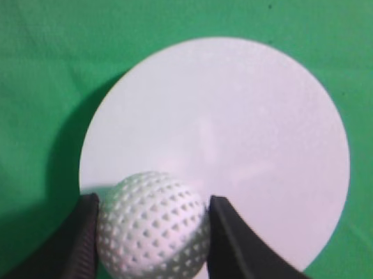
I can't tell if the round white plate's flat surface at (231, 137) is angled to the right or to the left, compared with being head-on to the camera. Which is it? Right.
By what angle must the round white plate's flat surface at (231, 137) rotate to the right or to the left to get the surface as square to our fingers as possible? Turn it 1° left.
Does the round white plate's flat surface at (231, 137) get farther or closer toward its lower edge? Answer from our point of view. Farther.
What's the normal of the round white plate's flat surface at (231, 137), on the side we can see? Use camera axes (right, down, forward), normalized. [0.11, 0.14, -0.98]
